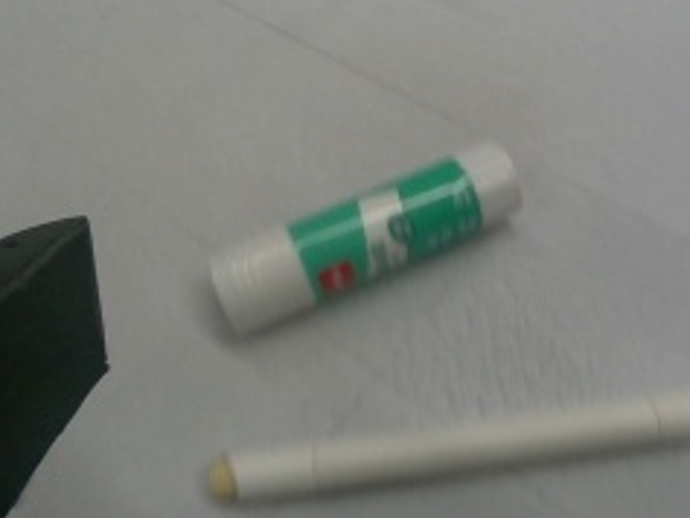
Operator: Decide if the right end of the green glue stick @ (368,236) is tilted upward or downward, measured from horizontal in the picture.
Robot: Upward
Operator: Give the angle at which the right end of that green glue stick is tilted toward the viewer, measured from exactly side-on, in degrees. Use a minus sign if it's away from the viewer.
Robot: -8
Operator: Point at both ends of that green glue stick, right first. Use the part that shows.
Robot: (516,173) and (220,298)
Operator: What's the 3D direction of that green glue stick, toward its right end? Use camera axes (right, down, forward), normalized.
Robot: [0.92, -0.39, 0.08]
